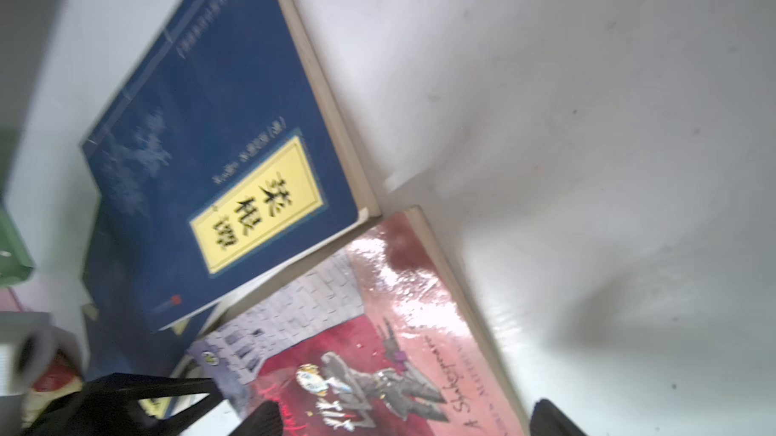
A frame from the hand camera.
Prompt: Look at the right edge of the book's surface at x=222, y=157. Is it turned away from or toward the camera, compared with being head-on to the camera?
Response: toward

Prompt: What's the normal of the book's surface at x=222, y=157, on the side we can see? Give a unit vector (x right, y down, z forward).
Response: x=-0.44, y=0.08, z=-0.89

